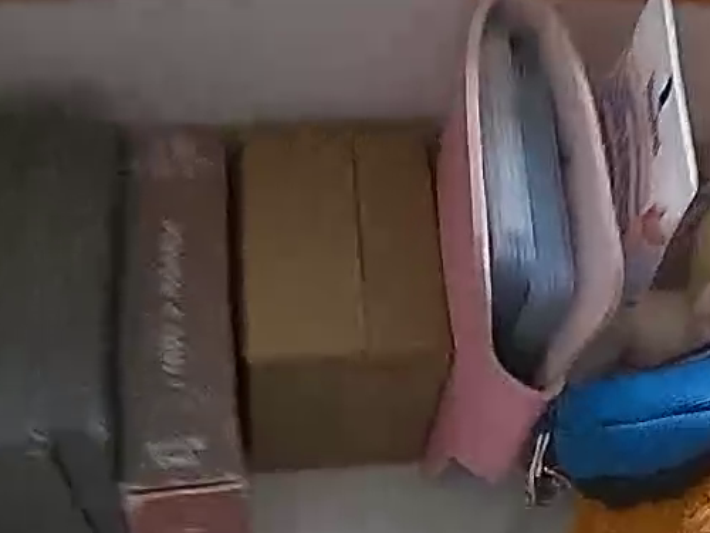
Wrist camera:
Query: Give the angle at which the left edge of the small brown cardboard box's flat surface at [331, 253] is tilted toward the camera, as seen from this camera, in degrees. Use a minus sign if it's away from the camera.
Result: 8
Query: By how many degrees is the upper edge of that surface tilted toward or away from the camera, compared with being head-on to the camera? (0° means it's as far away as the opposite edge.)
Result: 32 degrees away
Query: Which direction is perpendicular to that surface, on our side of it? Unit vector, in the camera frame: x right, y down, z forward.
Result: x=0.13, y=-0.52, z=-0.85
